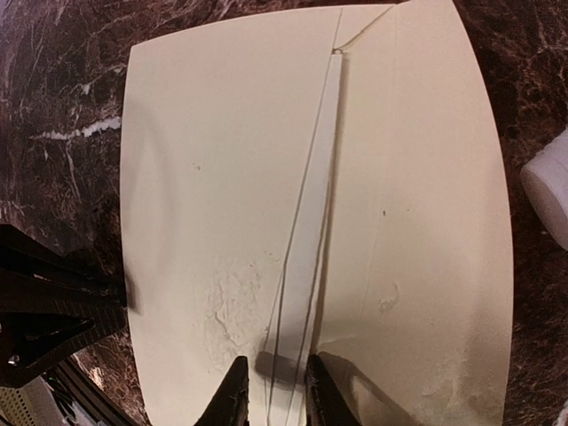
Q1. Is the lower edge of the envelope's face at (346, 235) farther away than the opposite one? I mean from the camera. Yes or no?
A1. yes

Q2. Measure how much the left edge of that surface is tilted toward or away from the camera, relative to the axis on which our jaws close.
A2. away from the camera by 26°

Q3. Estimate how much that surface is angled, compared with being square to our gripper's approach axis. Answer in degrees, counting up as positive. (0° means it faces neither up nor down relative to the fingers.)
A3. 17

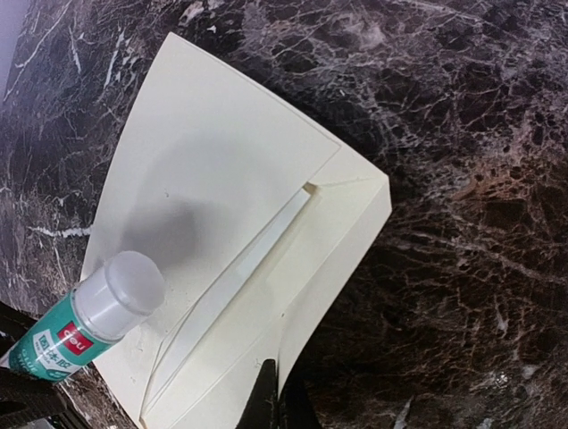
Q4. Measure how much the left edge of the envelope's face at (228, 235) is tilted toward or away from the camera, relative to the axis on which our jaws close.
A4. away from the camera by 29°

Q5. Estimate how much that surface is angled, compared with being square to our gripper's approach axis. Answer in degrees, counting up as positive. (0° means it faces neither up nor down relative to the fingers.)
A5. 24

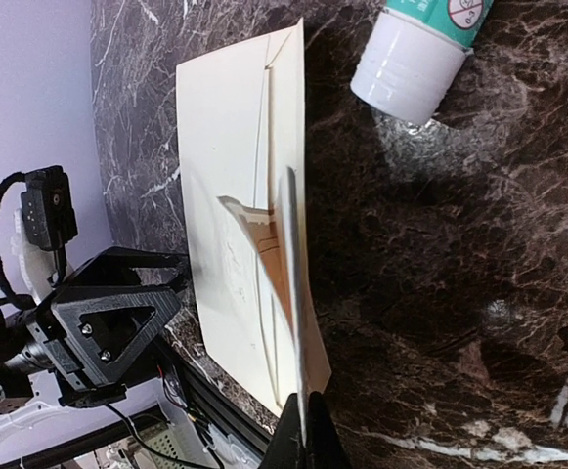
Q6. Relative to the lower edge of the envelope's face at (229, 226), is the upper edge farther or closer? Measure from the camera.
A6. closer

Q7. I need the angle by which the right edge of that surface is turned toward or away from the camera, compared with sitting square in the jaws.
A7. toward the camera by 48°

